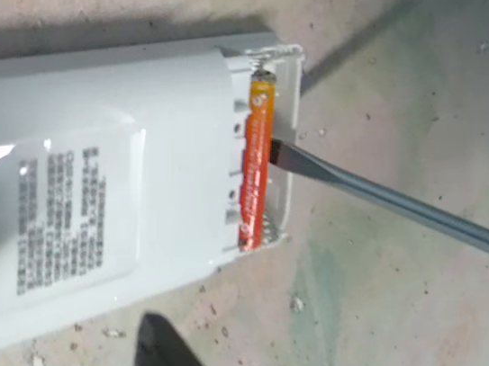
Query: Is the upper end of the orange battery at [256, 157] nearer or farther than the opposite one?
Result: Nearer.
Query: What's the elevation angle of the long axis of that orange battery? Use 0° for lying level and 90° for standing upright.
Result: 2 deg.
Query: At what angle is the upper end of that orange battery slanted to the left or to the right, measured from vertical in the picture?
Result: 5 deg right.
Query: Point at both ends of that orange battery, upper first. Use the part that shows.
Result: [265, 67] and [247, 252]
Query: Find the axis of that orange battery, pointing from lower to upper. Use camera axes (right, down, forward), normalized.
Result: [0.14, -0.94, -0.30]
